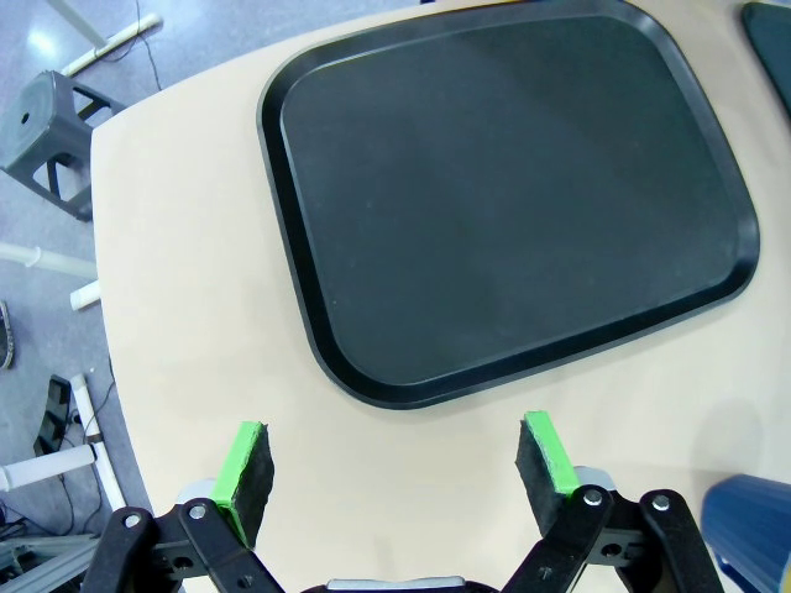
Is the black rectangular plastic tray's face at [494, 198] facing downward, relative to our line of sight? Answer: No
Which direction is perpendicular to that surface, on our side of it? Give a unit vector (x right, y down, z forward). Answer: (-0.05, -0.10, -0.99)
